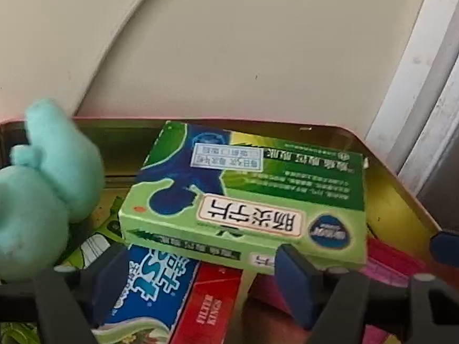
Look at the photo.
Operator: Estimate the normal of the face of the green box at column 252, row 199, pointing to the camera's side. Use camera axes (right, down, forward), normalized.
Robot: (0.04, -0.72, -0.69)
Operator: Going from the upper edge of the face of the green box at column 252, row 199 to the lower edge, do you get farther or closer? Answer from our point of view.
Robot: closer
